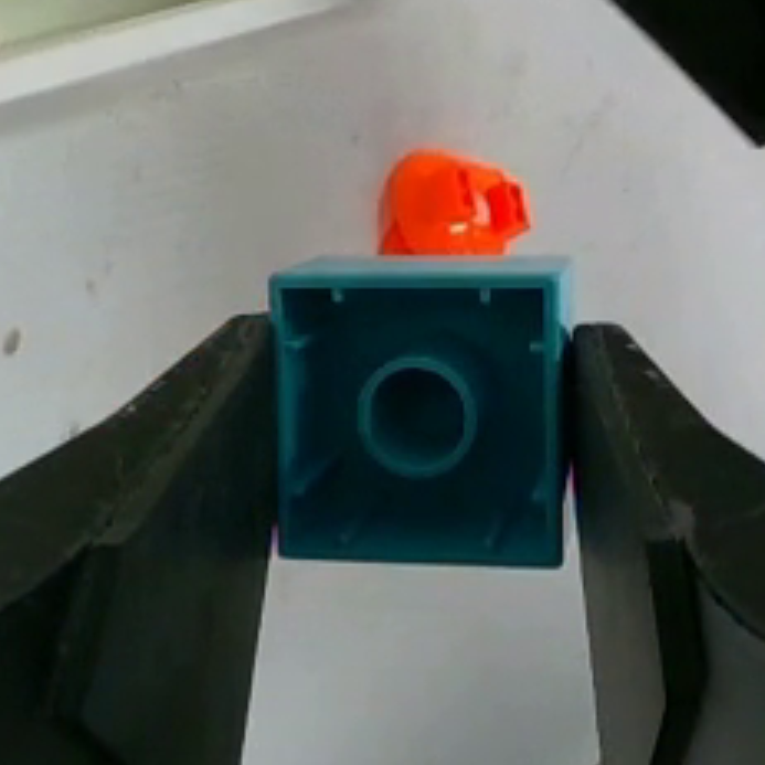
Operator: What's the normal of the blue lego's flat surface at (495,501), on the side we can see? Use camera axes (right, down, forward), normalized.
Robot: [-0.16, 0.07, -0.98]
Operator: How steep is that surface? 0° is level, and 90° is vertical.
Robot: 60°
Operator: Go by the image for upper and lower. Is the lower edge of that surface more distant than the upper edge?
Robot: Yes
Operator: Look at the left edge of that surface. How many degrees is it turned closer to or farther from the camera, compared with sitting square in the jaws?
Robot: Farther by 4°
